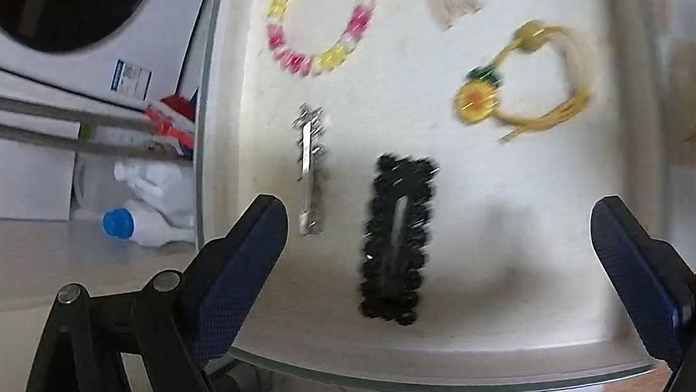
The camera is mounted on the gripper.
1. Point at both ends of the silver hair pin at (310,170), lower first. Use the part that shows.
(312,235) and (310,104)
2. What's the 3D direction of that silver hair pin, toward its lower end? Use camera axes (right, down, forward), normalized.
[0.02, 1.00, 0.06]
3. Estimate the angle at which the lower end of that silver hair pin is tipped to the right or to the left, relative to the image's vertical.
1° right
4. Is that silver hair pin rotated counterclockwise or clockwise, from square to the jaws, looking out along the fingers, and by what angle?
3° CCW
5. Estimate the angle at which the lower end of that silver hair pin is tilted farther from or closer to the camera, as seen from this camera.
0°
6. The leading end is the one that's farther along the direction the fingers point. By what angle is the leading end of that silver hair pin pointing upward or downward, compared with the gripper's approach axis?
63° up
